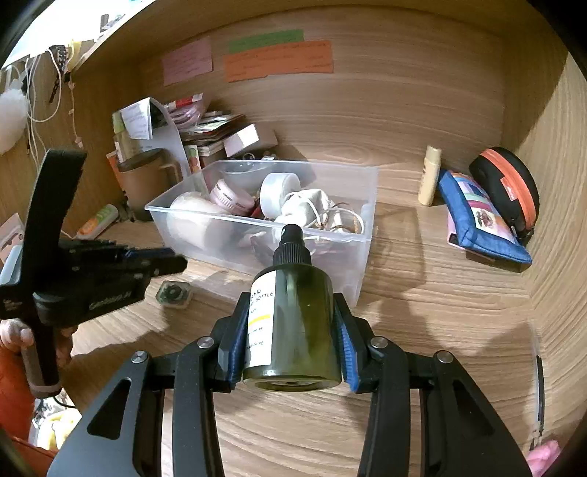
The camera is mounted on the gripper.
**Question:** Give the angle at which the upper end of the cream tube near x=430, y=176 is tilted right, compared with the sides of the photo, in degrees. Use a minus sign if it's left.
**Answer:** 10

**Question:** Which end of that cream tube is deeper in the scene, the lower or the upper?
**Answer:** Lower.

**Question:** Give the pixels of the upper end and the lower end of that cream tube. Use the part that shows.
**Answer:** x=434, y=146 and x=424, y=205

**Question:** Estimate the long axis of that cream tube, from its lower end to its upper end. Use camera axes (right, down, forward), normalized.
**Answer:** (-0.08, -0.79, -0.61)

